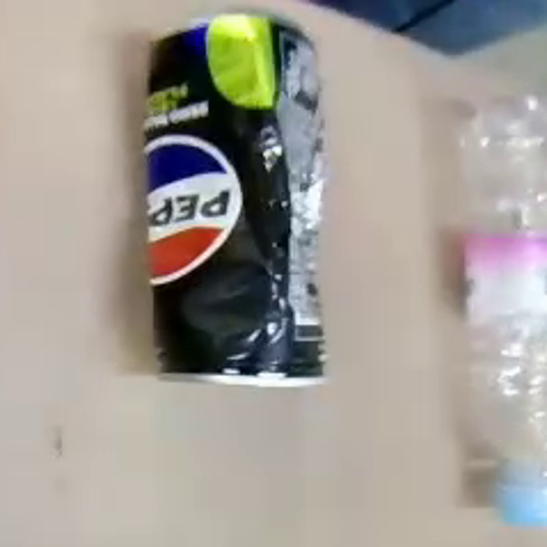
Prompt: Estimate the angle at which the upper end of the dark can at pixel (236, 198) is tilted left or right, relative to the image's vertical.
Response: 0 degrees.

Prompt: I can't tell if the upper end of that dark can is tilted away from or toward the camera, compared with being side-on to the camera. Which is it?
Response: Away from the camera.

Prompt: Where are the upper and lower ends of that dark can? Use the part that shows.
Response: (231, 14) and (233, 384)

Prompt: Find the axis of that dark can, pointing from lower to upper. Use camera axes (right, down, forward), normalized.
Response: (0.03, -0.99, 0.15)

